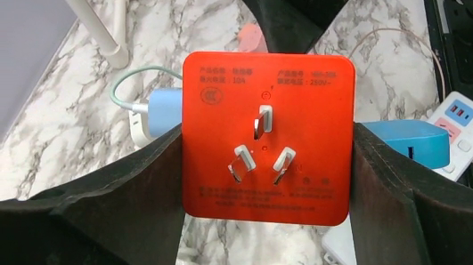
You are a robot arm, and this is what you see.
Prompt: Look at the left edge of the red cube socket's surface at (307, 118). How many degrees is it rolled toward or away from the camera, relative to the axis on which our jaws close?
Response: 4 degrees away from the camera

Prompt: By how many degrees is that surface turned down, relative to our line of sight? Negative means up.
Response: 8

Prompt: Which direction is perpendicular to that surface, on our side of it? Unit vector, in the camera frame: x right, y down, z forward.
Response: [-0.21, 0.18, -0.96]

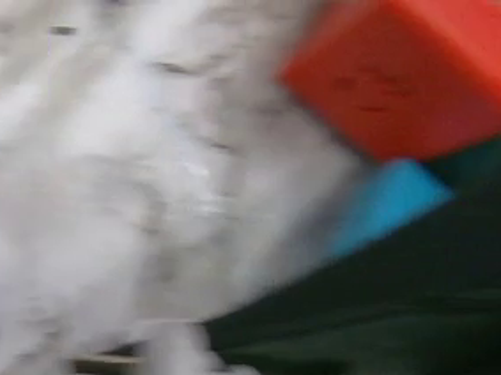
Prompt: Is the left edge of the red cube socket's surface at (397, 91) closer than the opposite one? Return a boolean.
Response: False

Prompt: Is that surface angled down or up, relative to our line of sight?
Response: Down

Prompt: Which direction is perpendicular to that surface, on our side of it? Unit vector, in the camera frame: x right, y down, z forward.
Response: [-0.47, 0.77, -0.43]

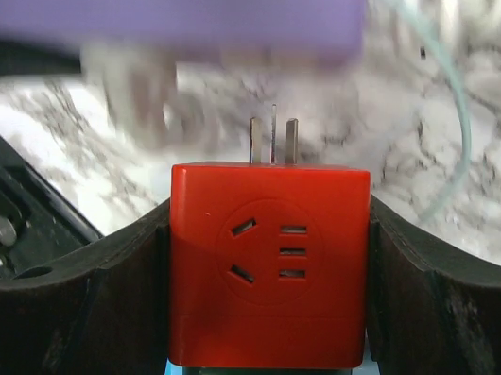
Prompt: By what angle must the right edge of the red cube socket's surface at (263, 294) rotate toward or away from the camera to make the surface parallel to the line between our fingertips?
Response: Turn it 2 degrees toward the camera

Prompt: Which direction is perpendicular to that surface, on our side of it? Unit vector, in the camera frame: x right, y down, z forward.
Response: [-0.07, 0.05, -1.00]

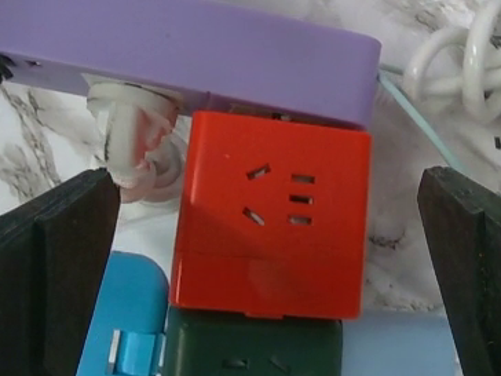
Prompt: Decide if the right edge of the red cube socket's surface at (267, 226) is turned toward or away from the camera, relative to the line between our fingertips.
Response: Away from the camera

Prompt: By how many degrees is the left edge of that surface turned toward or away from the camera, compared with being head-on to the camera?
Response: 7 degrees toward the camera

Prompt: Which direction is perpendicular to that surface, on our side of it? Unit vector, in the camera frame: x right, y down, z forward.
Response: [0.09, -0.04, -1.00]

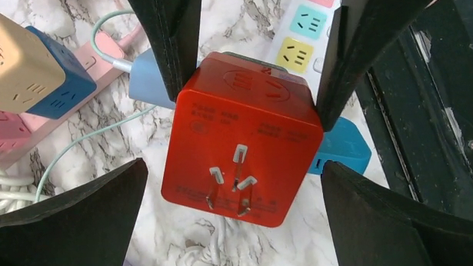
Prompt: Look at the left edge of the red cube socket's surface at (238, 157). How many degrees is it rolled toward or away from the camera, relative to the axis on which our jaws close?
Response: 3 degrees away from the camera

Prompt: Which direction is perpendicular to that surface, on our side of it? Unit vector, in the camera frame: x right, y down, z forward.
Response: [-0.09, 0.46, -0.88]

